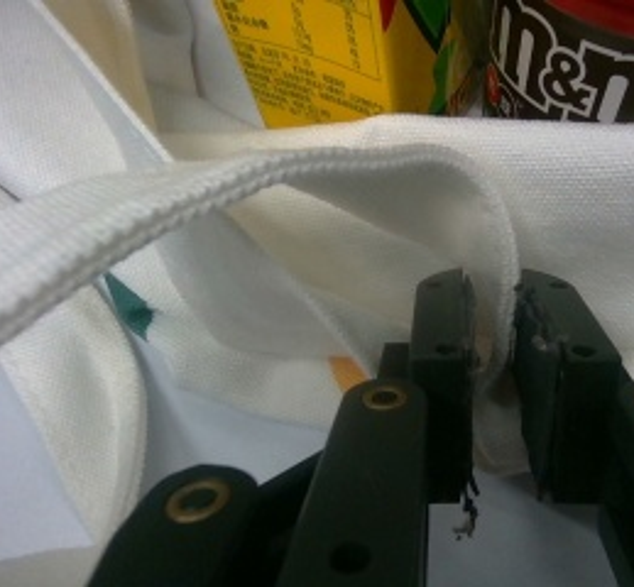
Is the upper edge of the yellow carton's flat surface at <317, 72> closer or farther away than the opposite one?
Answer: Closer.
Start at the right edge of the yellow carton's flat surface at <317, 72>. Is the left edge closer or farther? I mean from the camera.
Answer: Farther.
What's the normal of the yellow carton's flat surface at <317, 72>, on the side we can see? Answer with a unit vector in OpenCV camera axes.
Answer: (-0.47, 0.80, -0.36)
